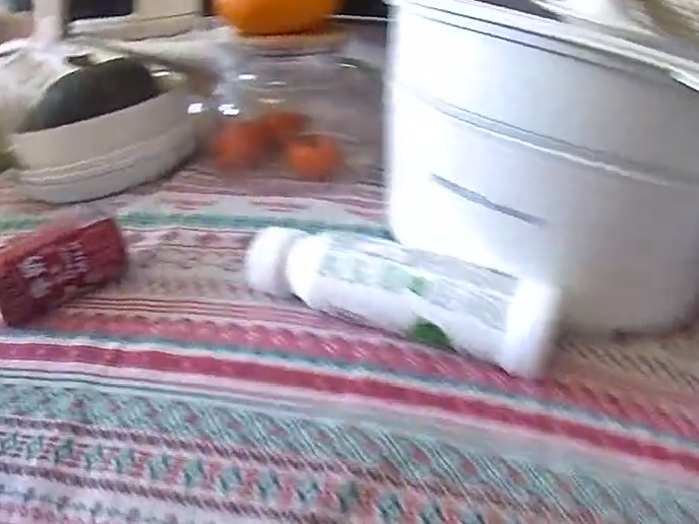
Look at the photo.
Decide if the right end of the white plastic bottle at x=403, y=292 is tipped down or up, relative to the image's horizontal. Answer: Down.
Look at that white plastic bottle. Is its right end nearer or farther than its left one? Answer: Nearer.
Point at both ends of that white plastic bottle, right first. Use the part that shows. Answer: x=555, y=343 and x=247, y=254
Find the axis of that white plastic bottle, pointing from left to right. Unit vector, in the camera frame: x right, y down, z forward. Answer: x=0.90, y=0.24, z=-0.37
